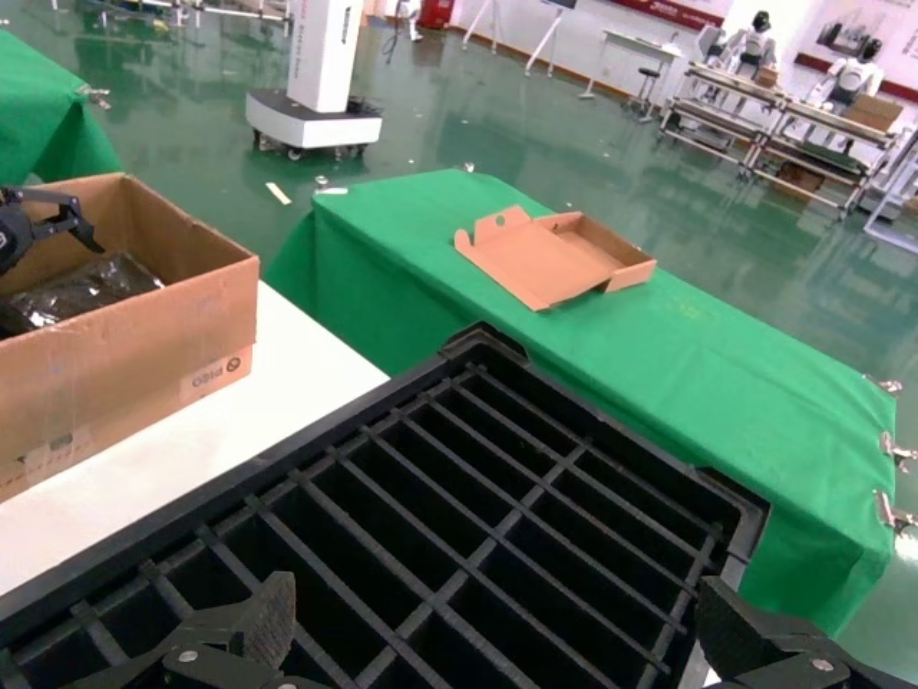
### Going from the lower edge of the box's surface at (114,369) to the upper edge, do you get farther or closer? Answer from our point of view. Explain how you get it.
Normal (right, down, forward): [0.76, 0.53, -0.38]
Result: closer

